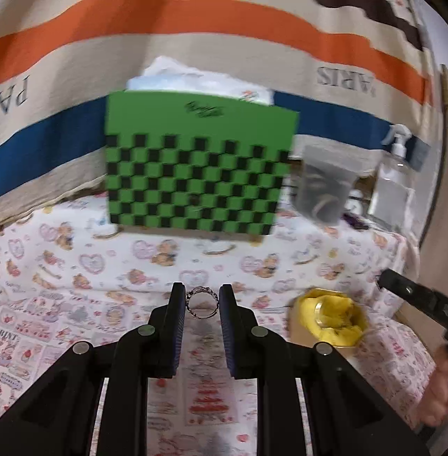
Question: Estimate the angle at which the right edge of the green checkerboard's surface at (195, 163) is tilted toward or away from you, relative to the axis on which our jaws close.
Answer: Away by 2 degrees.

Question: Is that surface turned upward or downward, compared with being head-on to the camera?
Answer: Down.

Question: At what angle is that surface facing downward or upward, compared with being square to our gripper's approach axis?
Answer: Down by 15 degrees.

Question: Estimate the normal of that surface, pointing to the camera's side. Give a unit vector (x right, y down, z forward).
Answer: (0.15, 0.48, -0.87)

